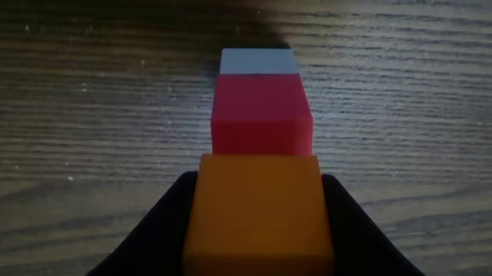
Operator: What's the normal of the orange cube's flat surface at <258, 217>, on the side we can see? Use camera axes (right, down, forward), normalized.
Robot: [-0.01, -0.67, -0.74]
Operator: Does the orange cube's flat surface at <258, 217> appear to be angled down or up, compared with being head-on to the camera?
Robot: up
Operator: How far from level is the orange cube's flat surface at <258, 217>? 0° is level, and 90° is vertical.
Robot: 74°
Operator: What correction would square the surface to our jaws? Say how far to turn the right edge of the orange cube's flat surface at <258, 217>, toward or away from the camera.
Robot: turn it 1° toward the camera
